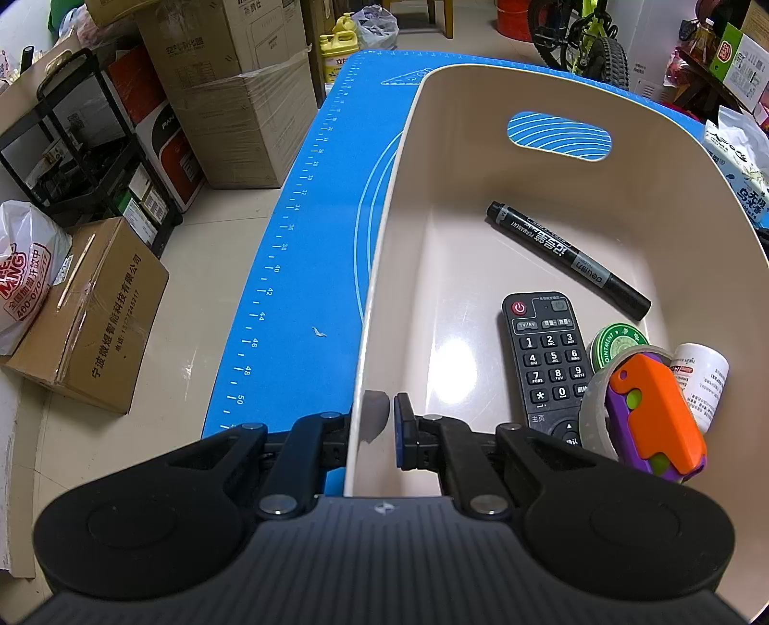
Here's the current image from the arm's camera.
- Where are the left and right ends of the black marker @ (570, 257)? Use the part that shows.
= (488, 207) and (647, 313)
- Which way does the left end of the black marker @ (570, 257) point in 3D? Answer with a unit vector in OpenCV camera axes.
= x=-0.77, y=-0.55, z=0.31
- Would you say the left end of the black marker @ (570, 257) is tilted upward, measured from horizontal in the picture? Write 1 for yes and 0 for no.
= 1
